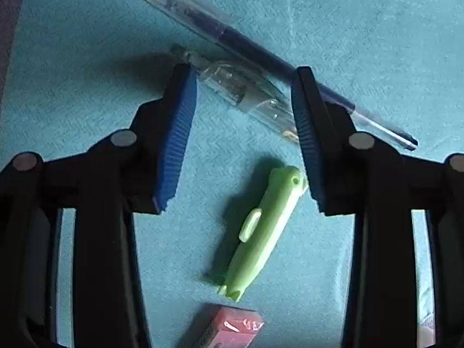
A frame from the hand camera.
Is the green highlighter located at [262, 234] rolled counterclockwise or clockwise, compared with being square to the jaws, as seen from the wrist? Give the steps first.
Ends: upper [293, 167]; lower [227, 298]
Axis, lower to upper (right, down, forward): x=0.39, y=-0.90, z=-0.20
Fingers: x=0.03, y=-0.72, z=0.69
Result: clockwise
